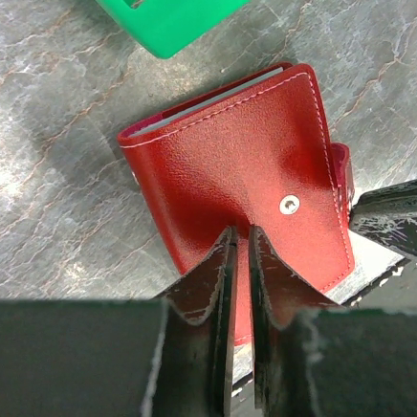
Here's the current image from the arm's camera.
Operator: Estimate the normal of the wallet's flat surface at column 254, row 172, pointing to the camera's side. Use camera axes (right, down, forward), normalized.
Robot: (0.30, 0.36, -0.88)
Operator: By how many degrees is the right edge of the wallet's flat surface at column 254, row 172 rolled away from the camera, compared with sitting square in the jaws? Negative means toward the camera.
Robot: 23
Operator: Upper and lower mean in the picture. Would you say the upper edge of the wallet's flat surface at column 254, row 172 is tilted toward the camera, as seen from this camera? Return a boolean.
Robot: True
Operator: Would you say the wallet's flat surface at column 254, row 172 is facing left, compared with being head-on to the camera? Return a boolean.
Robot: False
